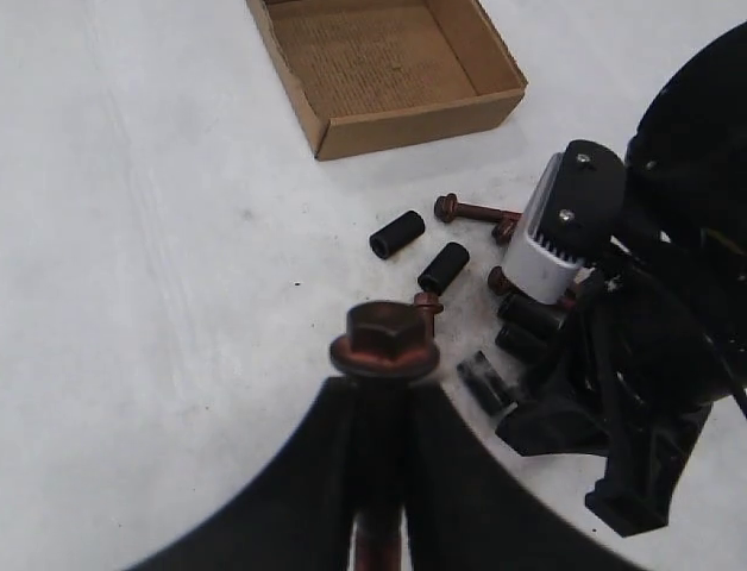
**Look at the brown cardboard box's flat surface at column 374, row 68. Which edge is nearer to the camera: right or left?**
left

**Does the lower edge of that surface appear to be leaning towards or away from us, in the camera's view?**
towards

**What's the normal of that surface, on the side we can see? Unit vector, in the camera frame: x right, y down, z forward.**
x=0.25, y=-0.43, z=-0.86

